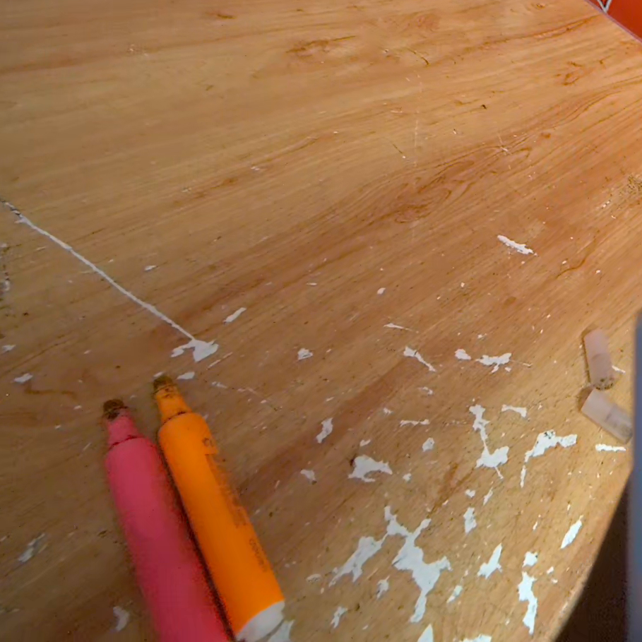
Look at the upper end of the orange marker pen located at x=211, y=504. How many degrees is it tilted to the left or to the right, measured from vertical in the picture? 22° left
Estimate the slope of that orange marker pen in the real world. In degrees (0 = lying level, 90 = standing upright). 0°
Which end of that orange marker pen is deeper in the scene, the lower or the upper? upper
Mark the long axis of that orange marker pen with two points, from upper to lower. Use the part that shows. x=158, y=376 and x=266, y=636
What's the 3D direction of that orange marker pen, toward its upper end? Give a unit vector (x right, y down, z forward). x=-0.40, y=-0.75, z=0.53
